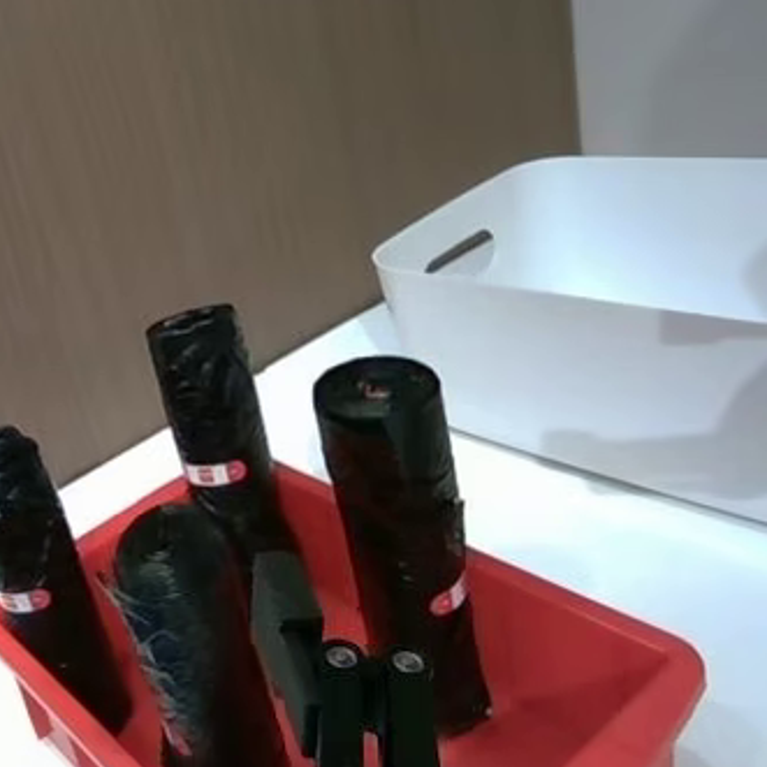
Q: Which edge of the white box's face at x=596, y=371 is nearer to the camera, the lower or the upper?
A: Upper
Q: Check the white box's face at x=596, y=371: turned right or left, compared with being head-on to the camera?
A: Left
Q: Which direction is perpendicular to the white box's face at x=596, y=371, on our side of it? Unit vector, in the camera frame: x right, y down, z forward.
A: [-0.62, 0.51, -0.59]
